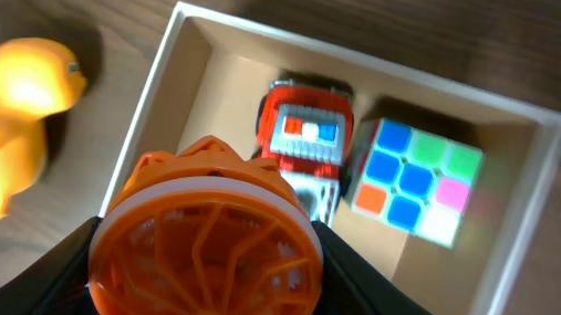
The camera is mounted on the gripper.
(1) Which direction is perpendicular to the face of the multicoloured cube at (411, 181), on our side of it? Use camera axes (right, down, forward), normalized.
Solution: x=0.01, y=0.05, z=-1.00
